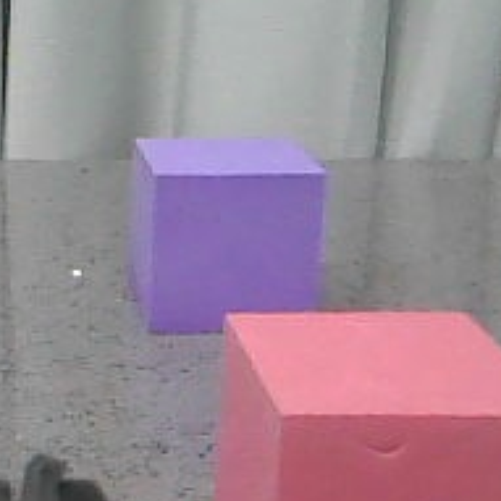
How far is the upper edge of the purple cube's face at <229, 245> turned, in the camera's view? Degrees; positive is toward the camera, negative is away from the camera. 19
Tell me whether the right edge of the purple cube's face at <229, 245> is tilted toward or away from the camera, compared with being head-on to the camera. Away from the camera
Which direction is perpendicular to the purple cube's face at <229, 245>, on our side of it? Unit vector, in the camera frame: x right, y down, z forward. (0.23, 0.33, -0.92)
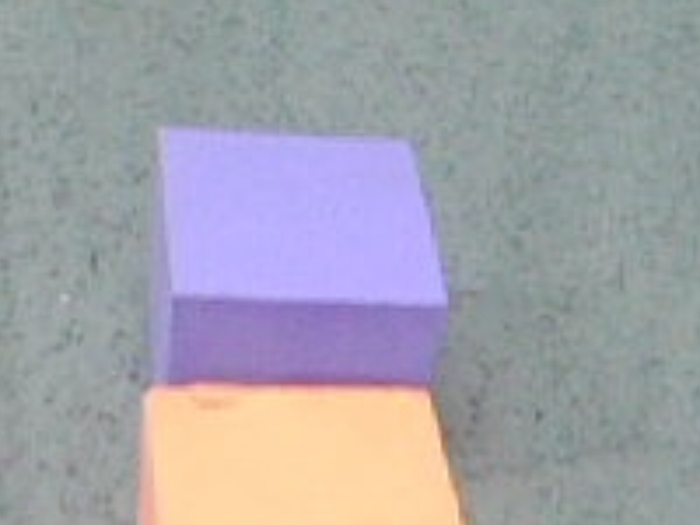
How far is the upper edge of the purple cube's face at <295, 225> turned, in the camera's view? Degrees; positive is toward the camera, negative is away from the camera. -52
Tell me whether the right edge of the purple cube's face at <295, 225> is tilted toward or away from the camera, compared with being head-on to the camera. Away from the camera
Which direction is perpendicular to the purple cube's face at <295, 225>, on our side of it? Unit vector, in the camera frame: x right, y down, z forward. (0.11, -0.77, -0.62)
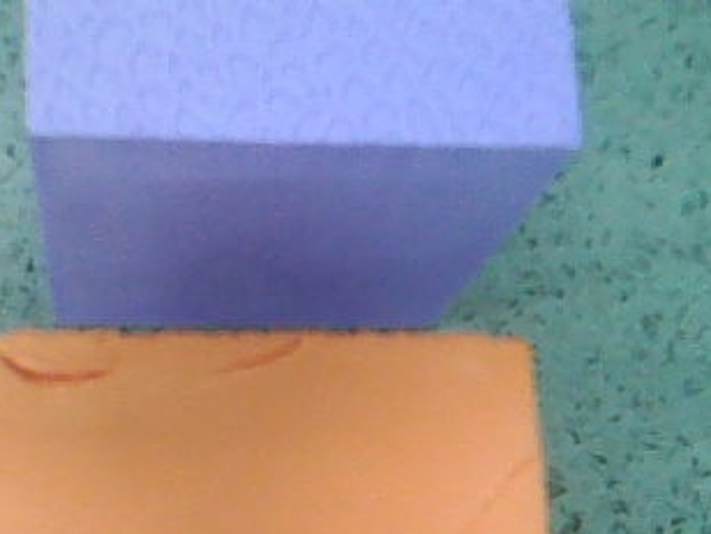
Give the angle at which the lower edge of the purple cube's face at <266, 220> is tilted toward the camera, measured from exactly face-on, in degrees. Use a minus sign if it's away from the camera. -66
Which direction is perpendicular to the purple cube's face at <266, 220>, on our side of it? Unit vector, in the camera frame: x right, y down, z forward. (0.03, 0.93, -0.36)
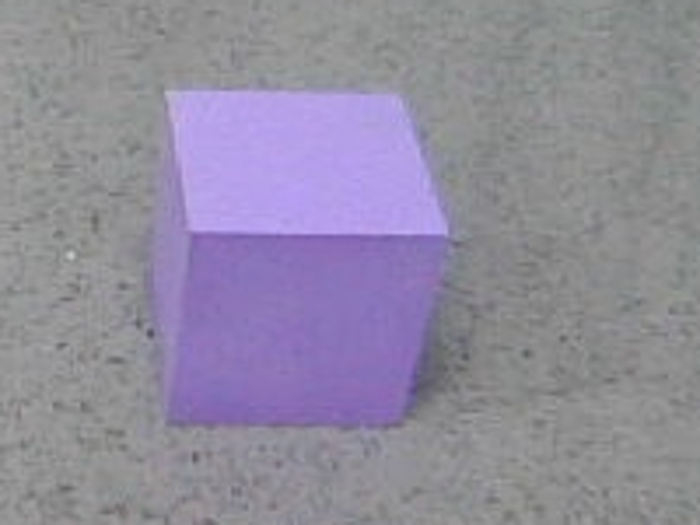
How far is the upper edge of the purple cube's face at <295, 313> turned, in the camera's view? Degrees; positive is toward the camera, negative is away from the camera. 41
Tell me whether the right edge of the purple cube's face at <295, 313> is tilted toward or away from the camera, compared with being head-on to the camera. Away from the camera
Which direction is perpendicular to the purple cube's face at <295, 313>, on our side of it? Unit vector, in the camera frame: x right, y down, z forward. (0.15, 0.62, -0.77)
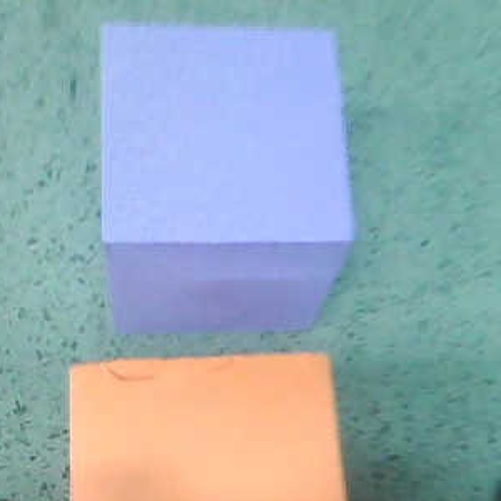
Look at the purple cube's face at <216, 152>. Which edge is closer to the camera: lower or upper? The lower edge
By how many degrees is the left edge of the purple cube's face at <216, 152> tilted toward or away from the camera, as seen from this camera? Toward the camera by 2 degrees
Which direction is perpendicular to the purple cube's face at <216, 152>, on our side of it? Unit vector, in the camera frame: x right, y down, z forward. (0.07, -0.43, -0.90)
